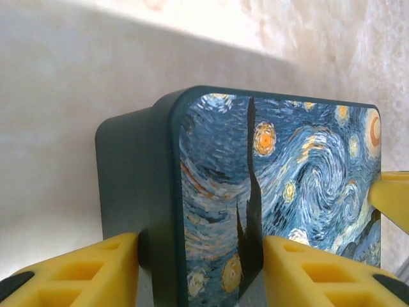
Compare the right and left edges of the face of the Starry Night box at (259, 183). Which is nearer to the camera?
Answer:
The left edge
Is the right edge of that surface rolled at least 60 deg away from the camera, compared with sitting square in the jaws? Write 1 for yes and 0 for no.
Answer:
0
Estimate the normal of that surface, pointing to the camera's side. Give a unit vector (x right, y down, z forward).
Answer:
[0.64, 0.01, -0.76]
